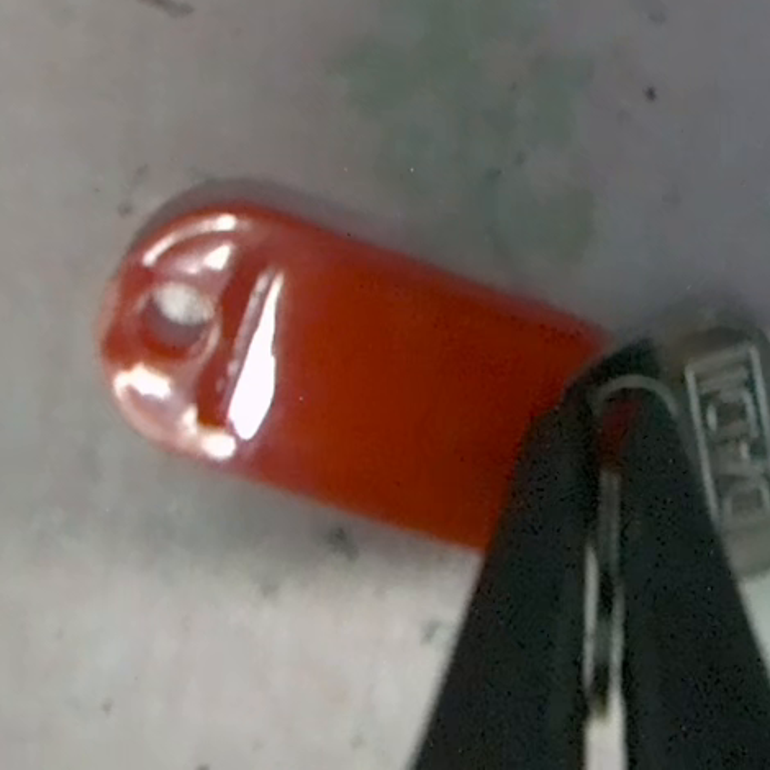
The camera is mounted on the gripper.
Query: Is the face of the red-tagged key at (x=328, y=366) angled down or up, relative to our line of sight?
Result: Down.
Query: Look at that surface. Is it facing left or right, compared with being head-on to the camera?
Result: Left.
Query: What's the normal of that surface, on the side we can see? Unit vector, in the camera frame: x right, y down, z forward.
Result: (-0.14, 0.52, -0.84)
